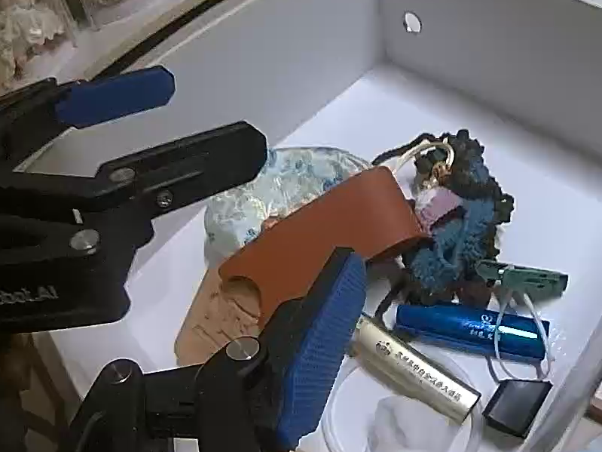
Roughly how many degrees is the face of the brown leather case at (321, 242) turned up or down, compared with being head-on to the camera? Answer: 20° up.
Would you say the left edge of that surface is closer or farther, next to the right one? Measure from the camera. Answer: Farther.
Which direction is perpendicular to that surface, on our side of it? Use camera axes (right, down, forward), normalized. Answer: x=-0.28, y=-0.36, z=-0.89
